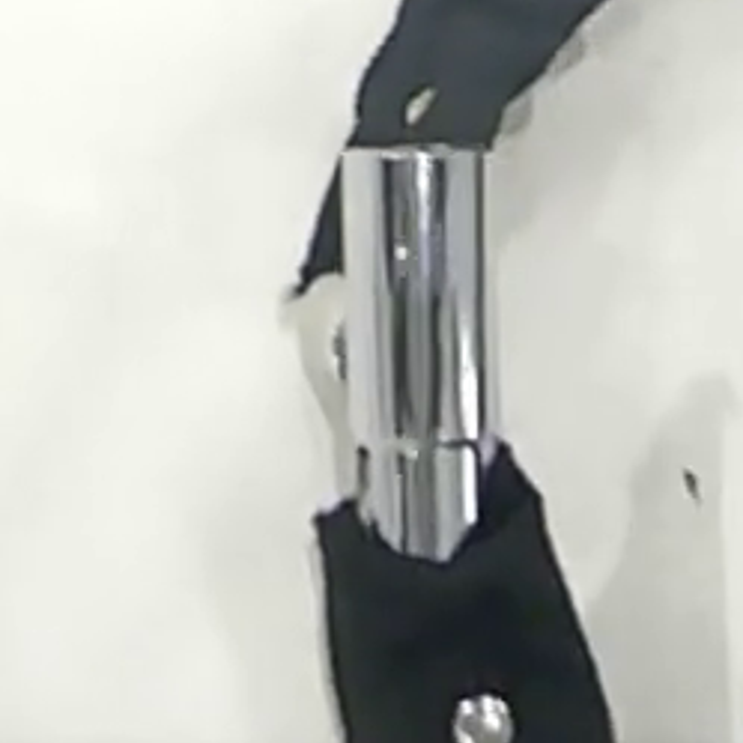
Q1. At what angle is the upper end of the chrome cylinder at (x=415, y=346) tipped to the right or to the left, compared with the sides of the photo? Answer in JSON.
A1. {"direction": "left", "degrees": 1}

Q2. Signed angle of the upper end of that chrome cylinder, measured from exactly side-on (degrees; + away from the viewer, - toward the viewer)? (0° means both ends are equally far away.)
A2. -6

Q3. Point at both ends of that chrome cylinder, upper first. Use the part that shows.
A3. (x=412, y=147) and (x=418, y=559)

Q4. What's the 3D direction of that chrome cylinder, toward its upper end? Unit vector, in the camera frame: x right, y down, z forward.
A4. (0.00, -0.99, -0.12)

